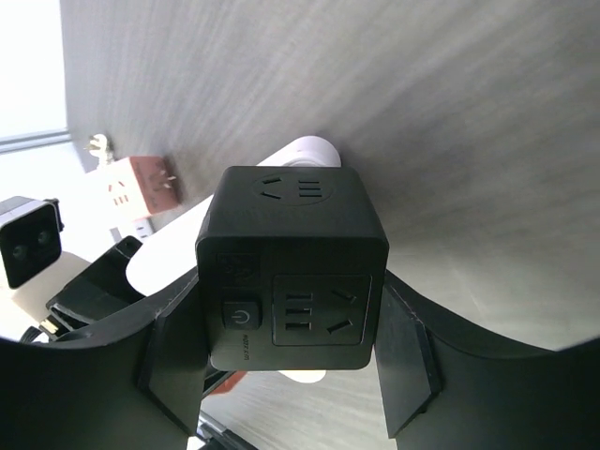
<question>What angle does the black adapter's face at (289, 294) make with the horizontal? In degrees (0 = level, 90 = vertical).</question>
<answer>51°</answer>
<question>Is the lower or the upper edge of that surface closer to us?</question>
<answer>the upper edge</answer>
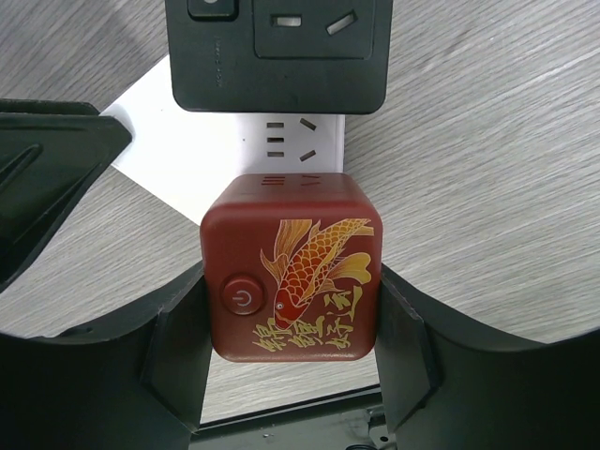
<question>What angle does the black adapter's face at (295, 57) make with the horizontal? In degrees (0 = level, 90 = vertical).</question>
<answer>5°</answer>
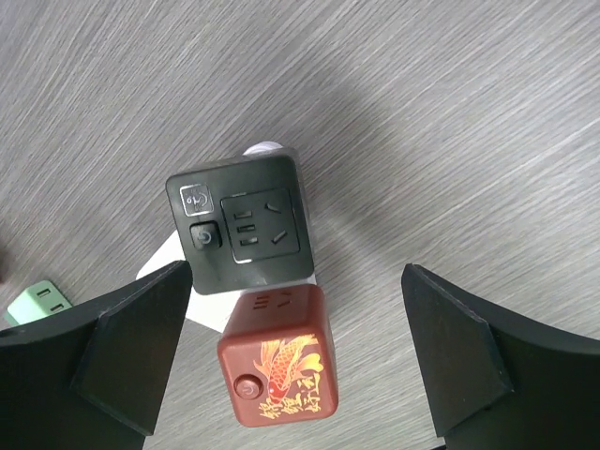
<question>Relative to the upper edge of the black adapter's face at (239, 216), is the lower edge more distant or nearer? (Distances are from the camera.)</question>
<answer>more distant</answer>
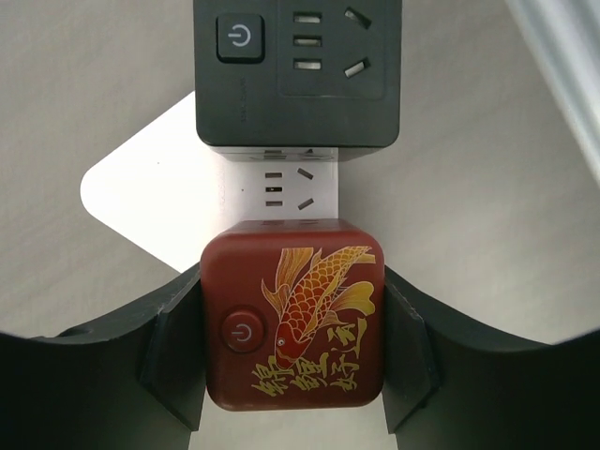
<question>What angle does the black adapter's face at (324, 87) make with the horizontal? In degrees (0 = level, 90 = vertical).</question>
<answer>13°</answer>
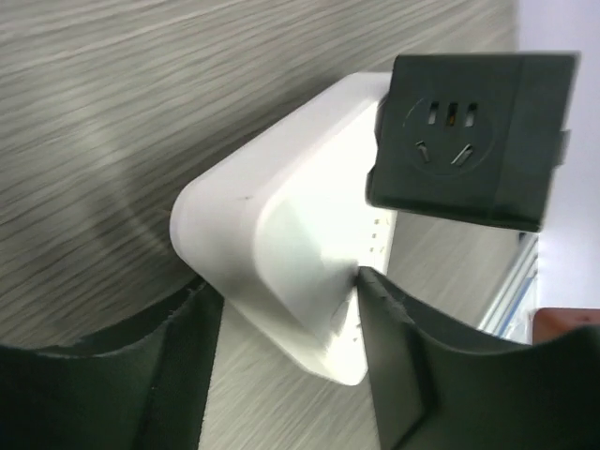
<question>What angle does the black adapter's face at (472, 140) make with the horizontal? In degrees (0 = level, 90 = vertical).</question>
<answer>73°</answer>
